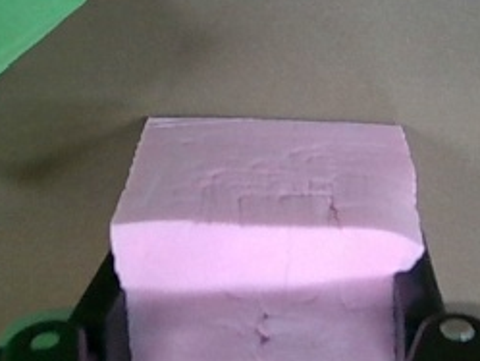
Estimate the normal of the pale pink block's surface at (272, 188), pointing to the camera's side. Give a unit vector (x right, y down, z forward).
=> [0.01, -0.92, -0.39]
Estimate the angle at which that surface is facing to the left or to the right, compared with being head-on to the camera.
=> 4 degrees right
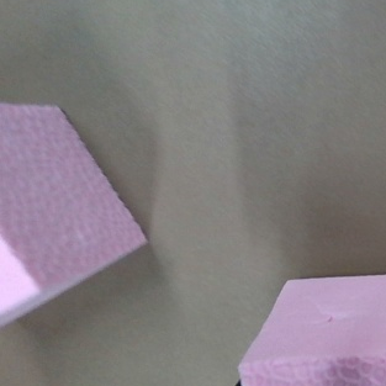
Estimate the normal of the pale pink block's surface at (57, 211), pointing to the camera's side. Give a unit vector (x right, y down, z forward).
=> [0.76, -0.49, -0.42]
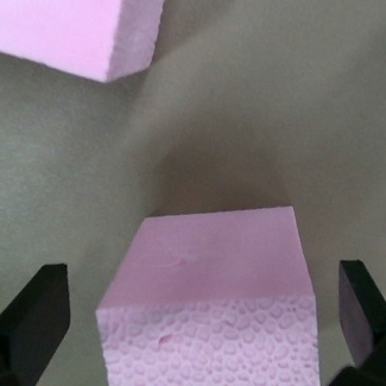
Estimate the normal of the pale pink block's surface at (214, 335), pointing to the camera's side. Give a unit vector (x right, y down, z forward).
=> [-0.14, 0.31, -0.94]
